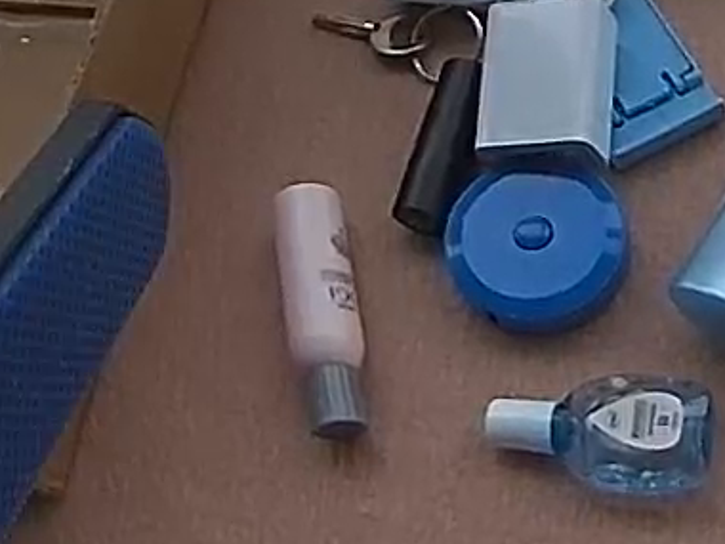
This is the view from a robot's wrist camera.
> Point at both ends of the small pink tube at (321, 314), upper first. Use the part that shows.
(306, 182) and (340, 444)
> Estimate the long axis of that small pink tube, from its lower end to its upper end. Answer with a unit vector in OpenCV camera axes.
(-0.11, -0.92, 0.37)
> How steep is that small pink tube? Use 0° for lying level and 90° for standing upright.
5 degrees
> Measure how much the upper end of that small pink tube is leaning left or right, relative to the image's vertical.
Left by 7 degrees
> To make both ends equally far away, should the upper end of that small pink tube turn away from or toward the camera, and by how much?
Turn it toward the camera by 20 degrees
